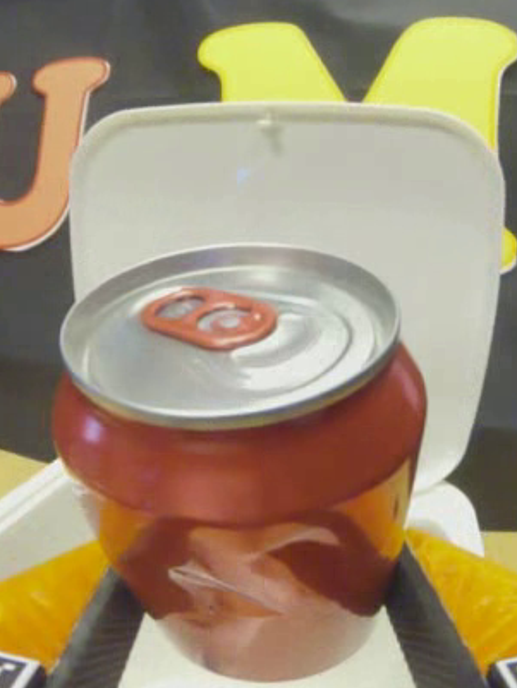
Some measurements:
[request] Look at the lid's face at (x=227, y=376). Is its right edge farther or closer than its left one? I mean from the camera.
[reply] closer
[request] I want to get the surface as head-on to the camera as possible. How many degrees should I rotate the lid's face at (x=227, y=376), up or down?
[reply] turn it 45° down
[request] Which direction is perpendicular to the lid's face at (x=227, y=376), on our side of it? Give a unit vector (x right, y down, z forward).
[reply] (-0.07, -0.75, -0.66)
